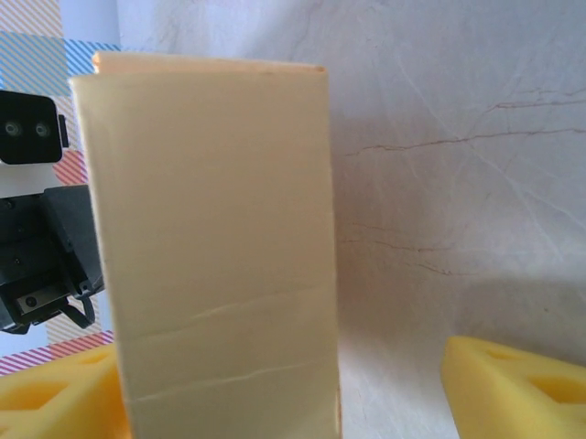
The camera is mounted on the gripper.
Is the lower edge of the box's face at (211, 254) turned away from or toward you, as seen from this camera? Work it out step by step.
Normal (right, down, forward): x=0.28, y=0.16, z=-0.95
Result: away from me
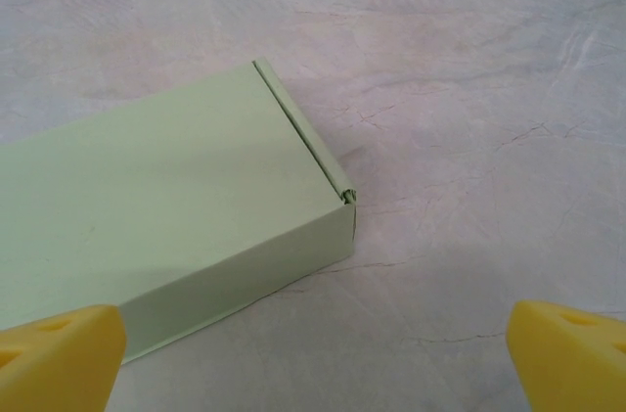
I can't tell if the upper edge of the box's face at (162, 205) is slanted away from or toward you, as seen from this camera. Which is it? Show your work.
Normal (right, down, forward): x=-0.06, y=-0.56, z=-0.83
Result: away from me
